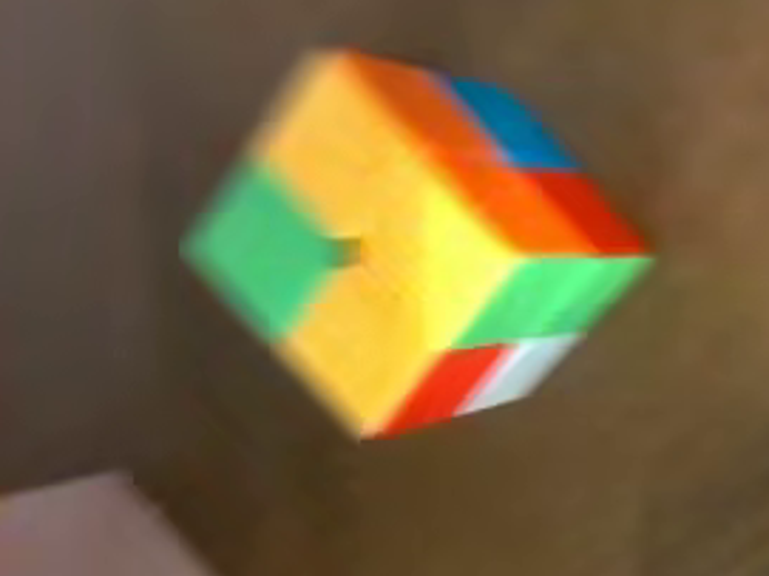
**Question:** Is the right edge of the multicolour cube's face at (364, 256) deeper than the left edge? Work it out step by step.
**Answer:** Normal (right, down, forward): x=-0.65, y=0.09, z=-0.75
Result: No.

